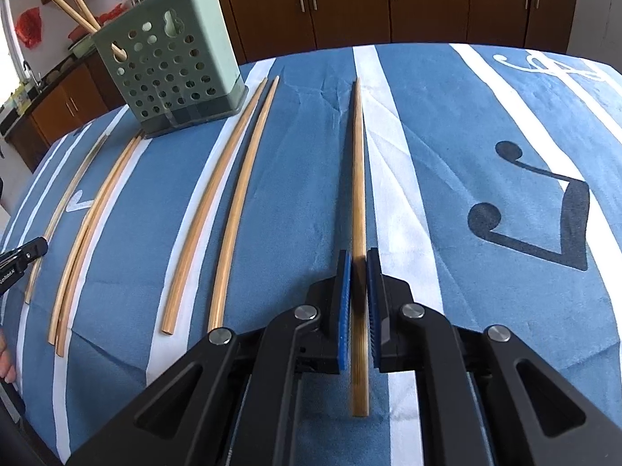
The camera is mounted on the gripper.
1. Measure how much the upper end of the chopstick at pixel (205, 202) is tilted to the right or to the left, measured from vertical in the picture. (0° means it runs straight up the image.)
22 degrees right.
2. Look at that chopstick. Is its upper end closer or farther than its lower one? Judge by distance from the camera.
Farther.
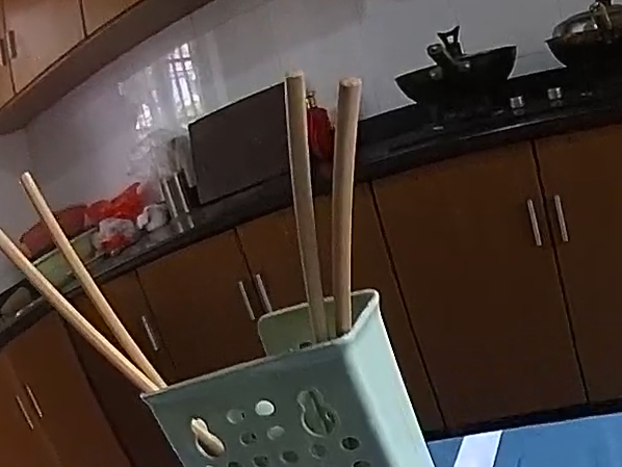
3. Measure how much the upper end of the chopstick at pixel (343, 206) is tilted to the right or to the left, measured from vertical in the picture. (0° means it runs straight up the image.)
2 degrees right.
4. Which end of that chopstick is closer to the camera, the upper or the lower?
Upper.
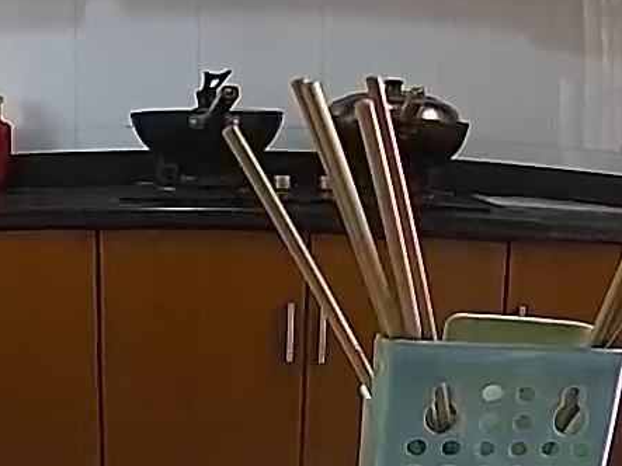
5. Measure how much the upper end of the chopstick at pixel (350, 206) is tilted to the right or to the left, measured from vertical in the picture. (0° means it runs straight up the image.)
19 degrees left.
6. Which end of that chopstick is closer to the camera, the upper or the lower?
Upper.
